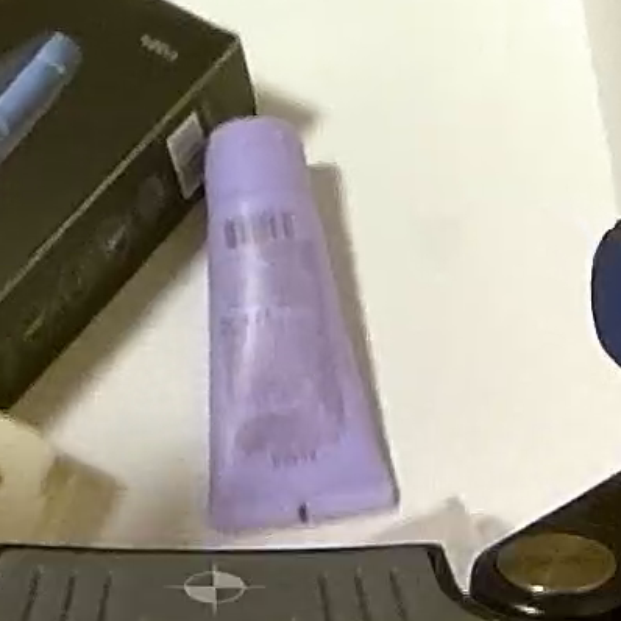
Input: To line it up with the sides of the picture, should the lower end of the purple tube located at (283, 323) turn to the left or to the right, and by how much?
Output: Turn it 4° to the left
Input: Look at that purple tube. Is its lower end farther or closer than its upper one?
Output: Closer
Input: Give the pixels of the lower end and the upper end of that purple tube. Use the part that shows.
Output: (298, 531) and (268, 113)
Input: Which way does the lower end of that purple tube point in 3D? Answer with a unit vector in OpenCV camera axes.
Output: (0.08, 0.95, -0.31)
